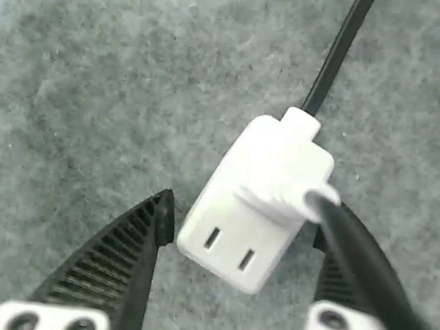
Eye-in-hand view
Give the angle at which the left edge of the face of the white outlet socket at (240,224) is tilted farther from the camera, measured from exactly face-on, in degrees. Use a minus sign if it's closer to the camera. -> -4
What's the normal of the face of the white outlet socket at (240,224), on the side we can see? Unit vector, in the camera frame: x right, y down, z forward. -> (0.02, 0.05, -1.00)
